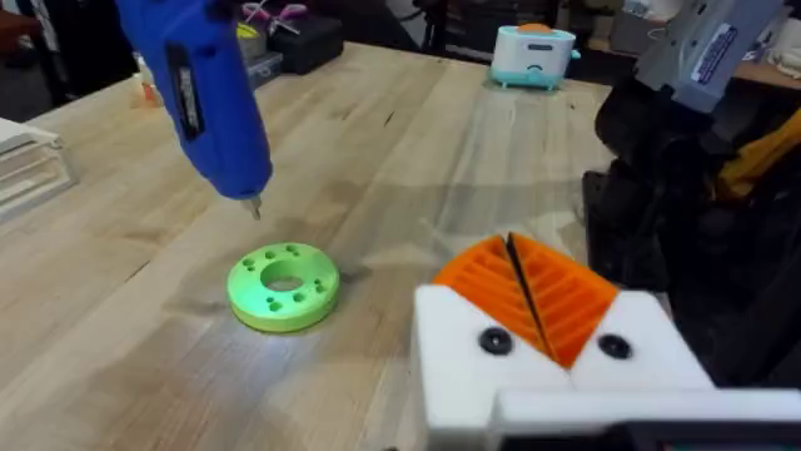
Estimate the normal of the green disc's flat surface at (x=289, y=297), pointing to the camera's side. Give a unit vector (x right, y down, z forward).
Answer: (0.08, -0.79, -0.61)
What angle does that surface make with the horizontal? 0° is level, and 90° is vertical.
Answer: 1°
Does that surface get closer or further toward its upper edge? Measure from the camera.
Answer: further
